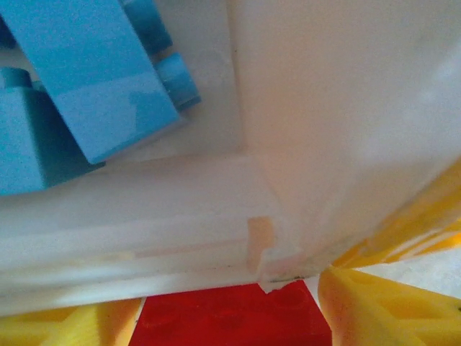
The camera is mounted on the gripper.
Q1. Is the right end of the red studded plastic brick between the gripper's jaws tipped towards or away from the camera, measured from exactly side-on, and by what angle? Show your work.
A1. Ends: right (327, 311); left (132, 318)
Axis, left to right (right, down, forward): (1.00, -0.05, -0.01)
Result: 2 degrees towards the camera.

